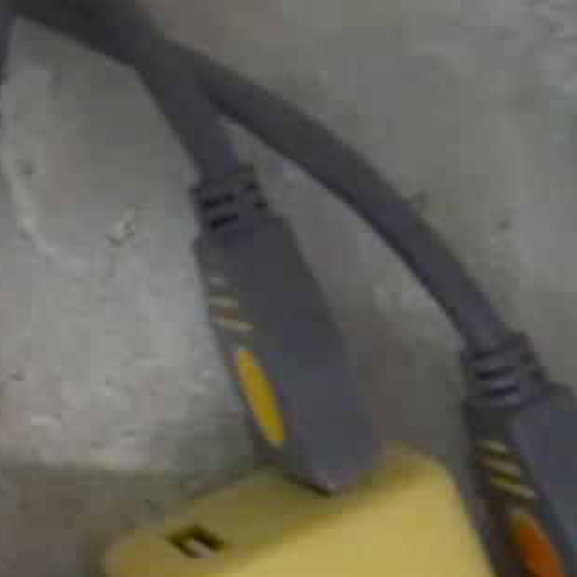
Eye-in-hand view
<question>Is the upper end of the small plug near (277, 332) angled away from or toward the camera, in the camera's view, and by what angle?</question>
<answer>Toward by 12°.</answer>
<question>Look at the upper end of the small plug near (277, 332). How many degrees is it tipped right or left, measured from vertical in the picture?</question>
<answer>Left by 22°.</answer>
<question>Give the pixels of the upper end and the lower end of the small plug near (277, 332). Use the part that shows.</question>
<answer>(215, 178) and (340, 491)</answer>
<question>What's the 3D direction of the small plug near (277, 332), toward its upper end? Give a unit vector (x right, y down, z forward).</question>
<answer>[-0.36, -0.91, -0.18]</answer>
